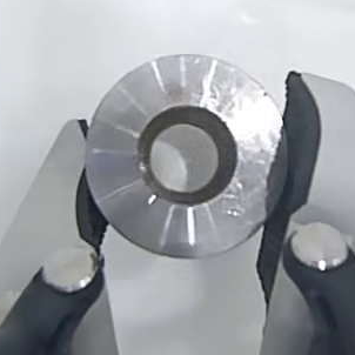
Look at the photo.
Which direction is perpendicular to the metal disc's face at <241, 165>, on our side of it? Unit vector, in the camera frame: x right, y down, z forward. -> [-0.02, -0.05, -1.00]
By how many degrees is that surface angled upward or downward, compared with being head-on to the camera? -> 4° up
